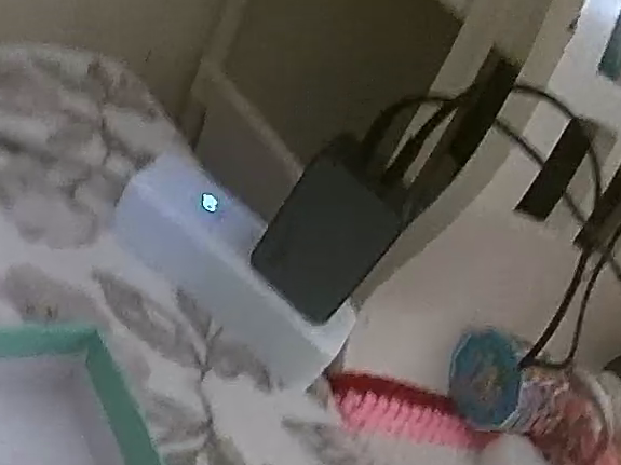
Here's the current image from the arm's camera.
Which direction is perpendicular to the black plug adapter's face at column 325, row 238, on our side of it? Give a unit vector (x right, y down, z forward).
x=-0.28, y=0.38, z=-0.88
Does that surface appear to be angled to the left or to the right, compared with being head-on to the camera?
left
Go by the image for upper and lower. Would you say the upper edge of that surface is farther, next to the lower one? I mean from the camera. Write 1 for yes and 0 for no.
0
